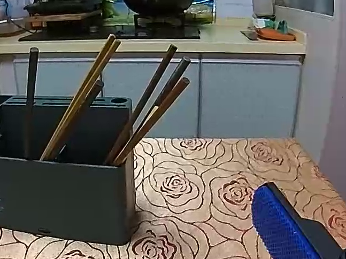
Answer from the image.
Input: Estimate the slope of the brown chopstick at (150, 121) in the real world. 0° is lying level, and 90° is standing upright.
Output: 52 degrees
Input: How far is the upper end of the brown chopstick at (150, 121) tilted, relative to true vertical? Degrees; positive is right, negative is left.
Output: 32
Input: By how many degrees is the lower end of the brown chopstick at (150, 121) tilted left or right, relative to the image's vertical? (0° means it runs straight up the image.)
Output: left by 40 degrees
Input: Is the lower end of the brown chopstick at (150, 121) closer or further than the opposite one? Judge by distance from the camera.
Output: further
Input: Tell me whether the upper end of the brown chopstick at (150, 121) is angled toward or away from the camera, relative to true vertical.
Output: toward
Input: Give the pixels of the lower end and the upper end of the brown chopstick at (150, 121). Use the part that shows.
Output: (113, 165) and (186, 78)
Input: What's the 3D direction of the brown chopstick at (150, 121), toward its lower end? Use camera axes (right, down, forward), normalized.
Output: [-0.54, 0.58, 0.61]
